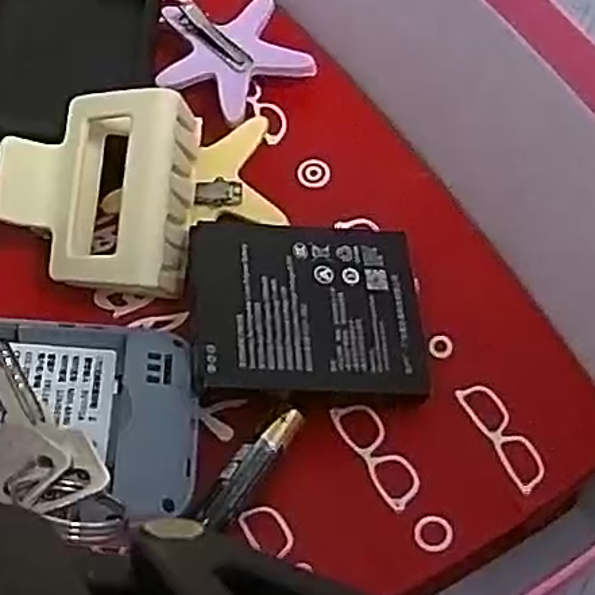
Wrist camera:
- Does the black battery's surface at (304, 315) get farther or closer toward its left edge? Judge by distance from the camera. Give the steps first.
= Normal (right, down, forward): x=0.24, y=-0.53, z=-0.82
Result: Closer
